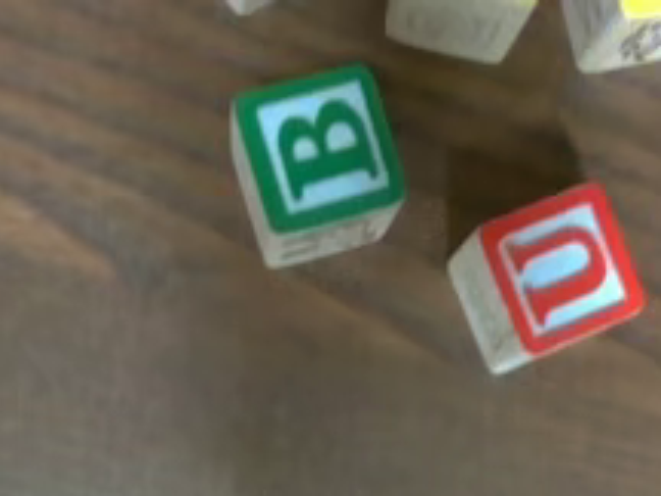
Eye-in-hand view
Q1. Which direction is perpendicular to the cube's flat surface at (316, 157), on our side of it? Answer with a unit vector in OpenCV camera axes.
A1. [0.08, -0.25, -0.97]

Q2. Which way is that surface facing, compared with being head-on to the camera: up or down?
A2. up

